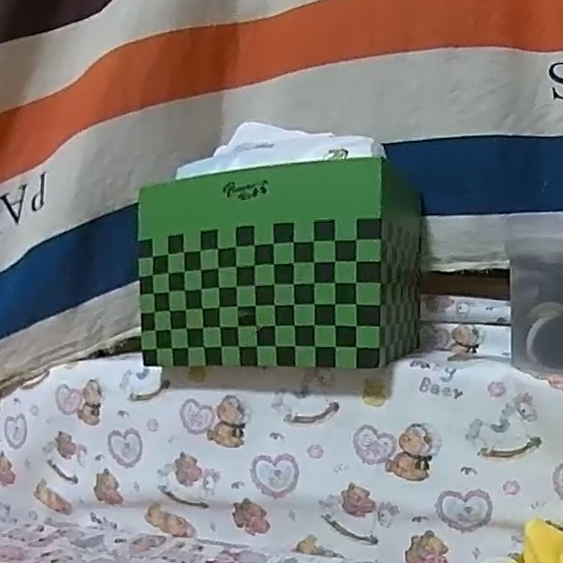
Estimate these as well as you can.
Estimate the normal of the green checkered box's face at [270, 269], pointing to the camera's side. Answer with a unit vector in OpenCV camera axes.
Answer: [-0.40, 0.01, -0.92]
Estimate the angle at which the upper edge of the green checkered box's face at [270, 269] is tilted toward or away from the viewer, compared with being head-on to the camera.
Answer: 1° away
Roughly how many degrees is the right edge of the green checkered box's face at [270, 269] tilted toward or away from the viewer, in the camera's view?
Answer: 25° toward
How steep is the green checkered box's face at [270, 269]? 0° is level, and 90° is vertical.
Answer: 87°
